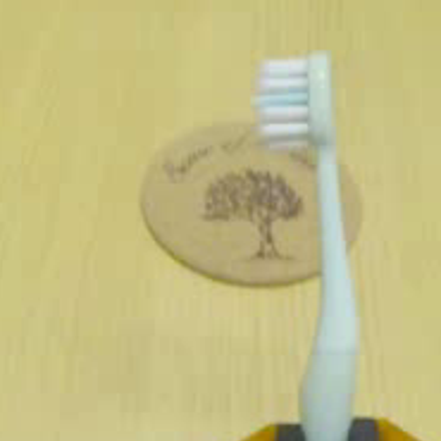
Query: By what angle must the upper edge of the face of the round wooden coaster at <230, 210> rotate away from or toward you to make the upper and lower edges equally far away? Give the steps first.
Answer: Normal (right, down, forward): [0.15, -0.65, -0.74]
Result: Turn it toward me by 42 deg
